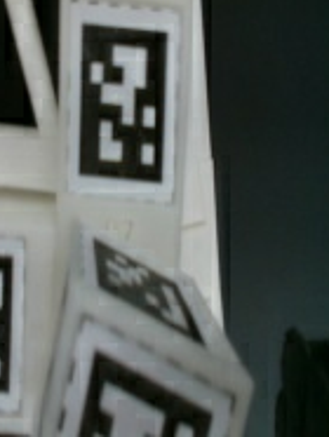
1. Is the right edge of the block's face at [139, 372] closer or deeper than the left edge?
deeper
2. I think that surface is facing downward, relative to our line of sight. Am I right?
yes
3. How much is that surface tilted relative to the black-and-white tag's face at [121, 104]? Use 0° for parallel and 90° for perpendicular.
2 deg
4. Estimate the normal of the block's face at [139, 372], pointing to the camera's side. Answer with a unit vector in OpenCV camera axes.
x=0.24, y=0.22, z=-0.95
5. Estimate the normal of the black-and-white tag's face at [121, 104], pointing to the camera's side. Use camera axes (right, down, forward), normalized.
x=0.22, y=0.24, z=-0.95
